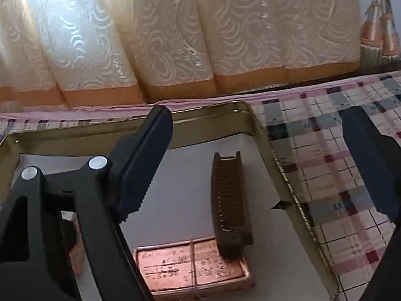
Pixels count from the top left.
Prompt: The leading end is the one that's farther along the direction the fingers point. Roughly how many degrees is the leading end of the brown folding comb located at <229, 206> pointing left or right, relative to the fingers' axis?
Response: 7 degrees left.

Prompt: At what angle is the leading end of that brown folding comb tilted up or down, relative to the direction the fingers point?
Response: 2 degrees down.

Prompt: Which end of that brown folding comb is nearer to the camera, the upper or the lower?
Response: Lower.

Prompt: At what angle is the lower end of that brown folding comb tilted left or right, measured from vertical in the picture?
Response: 3 degrees right.

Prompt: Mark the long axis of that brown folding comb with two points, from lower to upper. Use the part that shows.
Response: <233, 259> and <227, 151>

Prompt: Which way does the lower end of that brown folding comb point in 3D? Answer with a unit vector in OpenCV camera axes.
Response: [-0.08, 0.60, -0.80]

